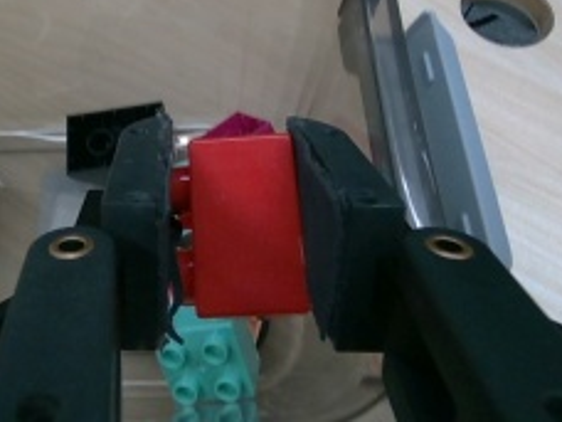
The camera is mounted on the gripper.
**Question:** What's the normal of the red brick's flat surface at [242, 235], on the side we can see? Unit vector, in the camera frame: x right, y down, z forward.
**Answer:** x=0.13, y=-0.08, z=-0.99

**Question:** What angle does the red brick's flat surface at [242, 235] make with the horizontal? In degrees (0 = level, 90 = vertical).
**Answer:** 14 degrees

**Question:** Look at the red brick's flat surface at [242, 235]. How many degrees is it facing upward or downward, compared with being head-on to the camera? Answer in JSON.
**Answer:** {"direction": "up", "degrees": 2}

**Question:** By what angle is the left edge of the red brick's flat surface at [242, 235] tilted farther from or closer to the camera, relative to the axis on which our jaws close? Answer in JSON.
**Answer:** {"direction": "farther", "degrees": 3}

